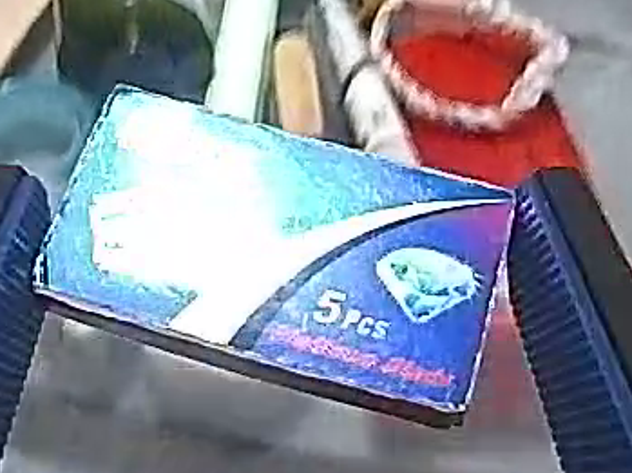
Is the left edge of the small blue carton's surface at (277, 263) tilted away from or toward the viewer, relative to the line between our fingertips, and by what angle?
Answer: 1 deg away
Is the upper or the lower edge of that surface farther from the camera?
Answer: upper
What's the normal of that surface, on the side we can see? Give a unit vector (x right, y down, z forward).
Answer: (0.02, -0.40, -0.91)
